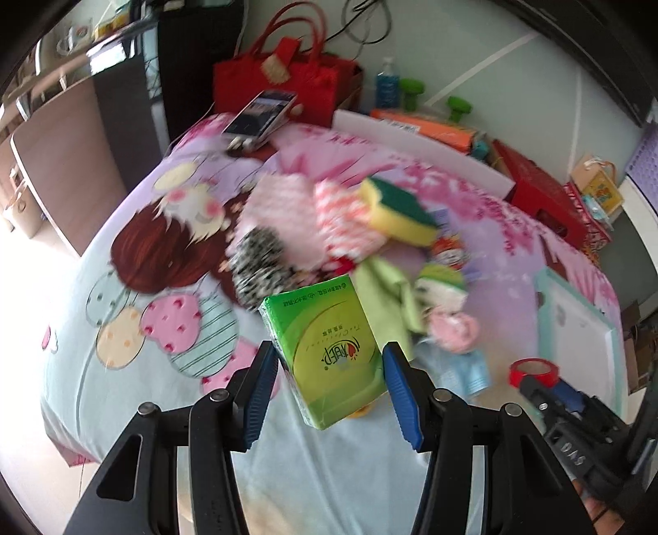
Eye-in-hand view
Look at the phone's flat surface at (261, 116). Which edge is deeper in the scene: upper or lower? Upper.
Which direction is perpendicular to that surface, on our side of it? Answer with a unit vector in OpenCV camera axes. [0.11, -0.36, -0.93]
